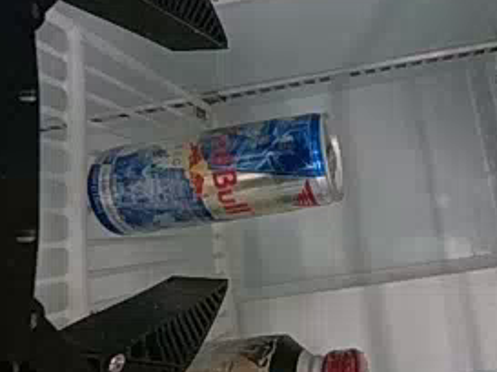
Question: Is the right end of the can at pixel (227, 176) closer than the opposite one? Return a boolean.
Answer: True

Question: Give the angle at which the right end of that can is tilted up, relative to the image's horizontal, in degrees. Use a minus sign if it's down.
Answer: 10

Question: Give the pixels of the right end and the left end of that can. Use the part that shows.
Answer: (340, 156) and (89, 200)

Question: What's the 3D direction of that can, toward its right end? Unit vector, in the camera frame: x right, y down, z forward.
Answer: x=0.92, y=-0.16, z=-0.36

